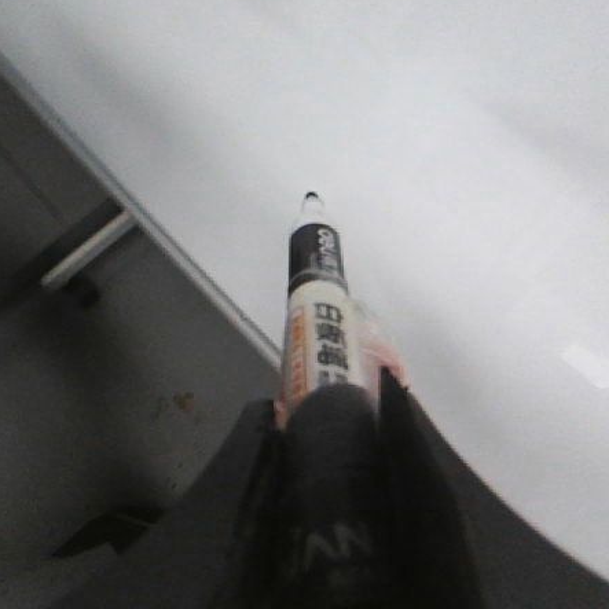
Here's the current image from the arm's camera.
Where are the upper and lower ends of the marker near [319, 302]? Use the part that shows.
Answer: [312, 193] and [325, 415]
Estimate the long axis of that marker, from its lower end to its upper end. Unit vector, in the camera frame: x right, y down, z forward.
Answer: (-0.02, -0.58, 0.82)
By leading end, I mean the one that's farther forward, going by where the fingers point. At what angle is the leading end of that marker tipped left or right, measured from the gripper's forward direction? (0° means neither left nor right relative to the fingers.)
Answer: left by 2°
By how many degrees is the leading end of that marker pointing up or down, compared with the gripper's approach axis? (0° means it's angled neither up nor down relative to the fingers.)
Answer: up by 11°
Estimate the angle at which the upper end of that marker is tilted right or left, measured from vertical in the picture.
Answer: left by 3°
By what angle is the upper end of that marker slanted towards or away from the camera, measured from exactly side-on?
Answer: away from the camera by 57°
